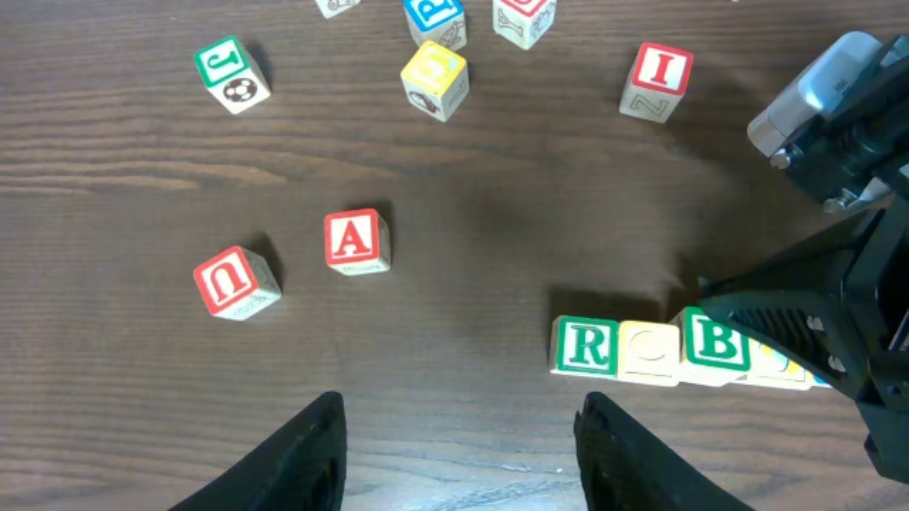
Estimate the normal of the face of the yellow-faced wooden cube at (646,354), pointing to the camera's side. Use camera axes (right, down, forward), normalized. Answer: x=-0.08, y=-0.22, z=-0.97
